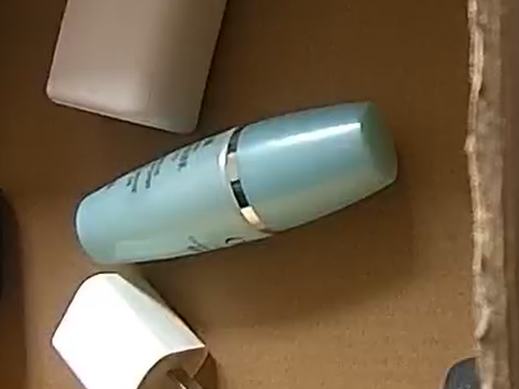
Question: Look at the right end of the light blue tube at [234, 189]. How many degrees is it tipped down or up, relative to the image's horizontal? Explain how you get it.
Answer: Ends: right [392, 141]; left [78, 237]
Result: Up by 17°.

